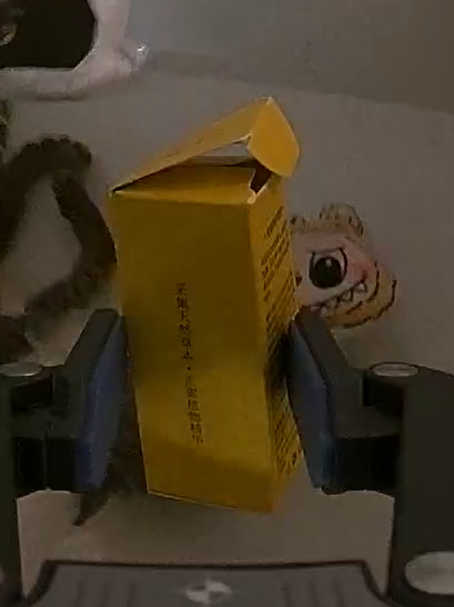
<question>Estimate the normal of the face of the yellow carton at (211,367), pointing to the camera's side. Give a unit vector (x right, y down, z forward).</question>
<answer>(-0.29, 0.37, -0.88)</answer>
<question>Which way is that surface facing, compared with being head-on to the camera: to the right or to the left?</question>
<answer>left</answer>
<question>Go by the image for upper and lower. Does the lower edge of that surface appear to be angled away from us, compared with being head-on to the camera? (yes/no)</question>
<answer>yes</answer>
